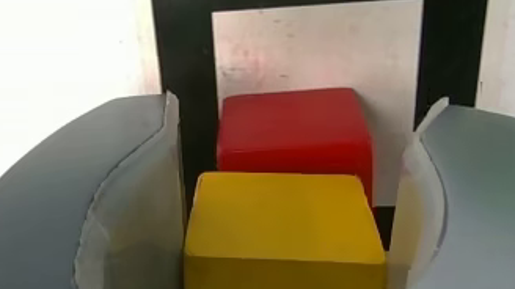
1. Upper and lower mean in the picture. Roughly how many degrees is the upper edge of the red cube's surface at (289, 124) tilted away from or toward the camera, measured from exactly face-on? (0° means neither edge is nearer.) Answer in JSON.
{"direction": "away", "degrees": 64}
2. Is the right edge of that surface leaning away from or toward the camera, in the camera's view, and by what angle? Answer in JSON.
{"direction": "toward", "degrees": 7}
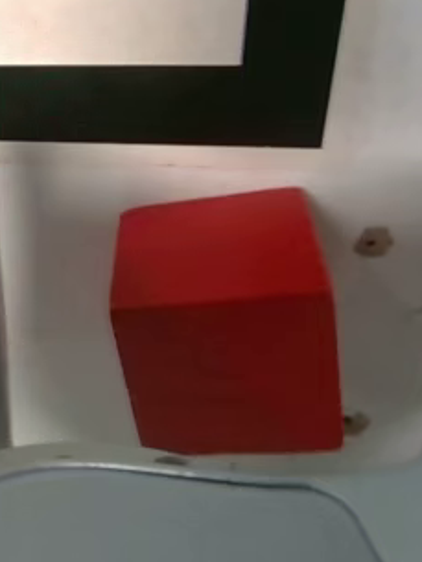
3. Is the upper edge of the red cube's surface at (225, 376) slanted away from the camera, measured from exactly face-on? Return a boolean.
False
